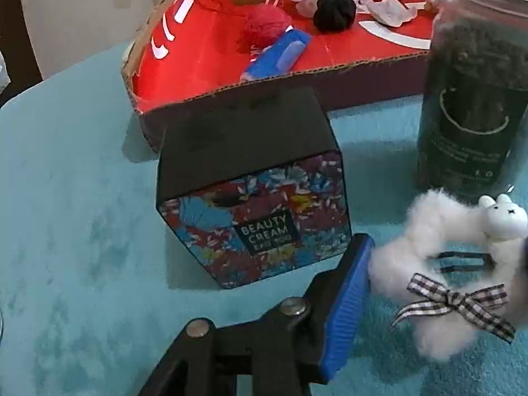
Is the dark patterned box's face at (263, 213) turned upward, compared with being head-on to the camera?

no

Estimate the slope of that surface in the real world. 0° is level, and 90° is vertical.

90°

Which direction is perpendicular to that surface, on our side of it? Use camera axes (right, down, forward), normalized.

[0.16, 0.74, -0.66]

